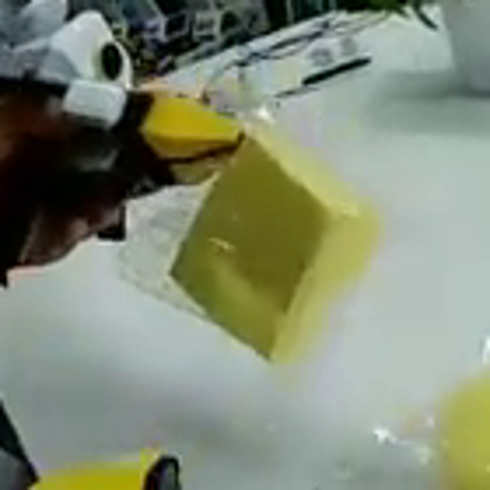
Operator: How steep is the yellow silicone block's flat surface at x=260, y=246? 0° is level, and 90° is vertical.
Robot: 50°
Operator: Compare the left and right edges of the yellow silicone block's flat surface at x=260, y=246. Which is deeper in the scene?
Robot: left
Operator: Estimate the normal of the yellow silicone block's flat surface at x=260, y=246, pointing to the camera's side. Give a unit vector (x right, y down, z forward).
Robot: (-0.61, -0.18, -0.77)
